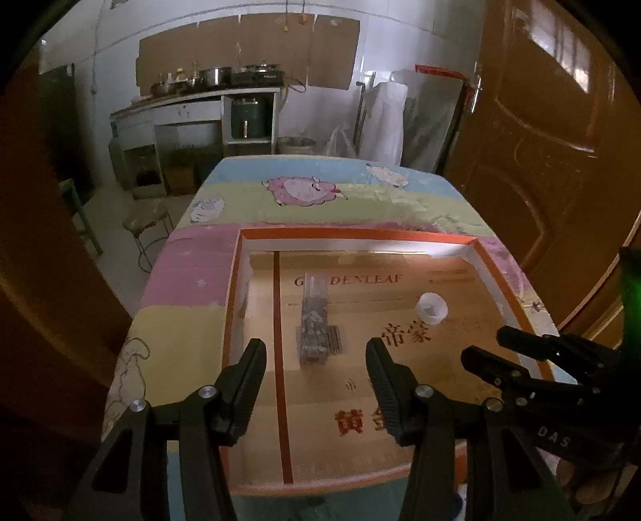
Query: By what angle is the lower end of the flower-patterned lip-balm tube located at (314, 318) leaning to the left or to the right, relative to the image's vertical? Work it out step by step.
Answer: Ends: lower (314, 365); upper (315, 271)
Result: To the left by 1 deg
